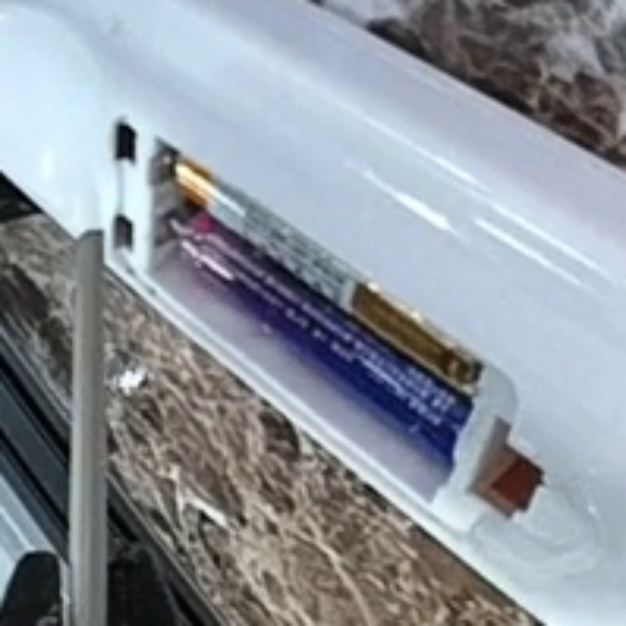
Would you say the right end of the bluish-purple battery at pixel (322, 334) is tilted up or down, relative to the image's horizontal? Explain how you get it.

Ends: right (464, 440); left (181, 226)
Result: Down.

